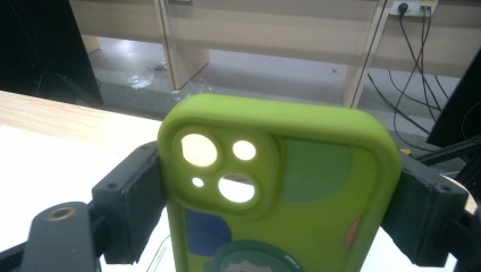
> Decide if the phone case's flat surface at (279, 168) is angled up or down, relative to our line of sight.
down
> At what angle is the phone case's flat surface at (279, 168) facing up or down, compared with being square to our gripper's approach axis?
down by 5 degrees
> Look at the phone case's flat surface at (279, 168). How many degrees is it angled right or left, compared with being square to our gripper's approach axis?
left by 9 degrees
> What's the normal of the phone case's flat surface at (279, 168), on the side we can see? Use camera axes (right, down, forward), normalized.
[-0.15, 0.36, -0.92]
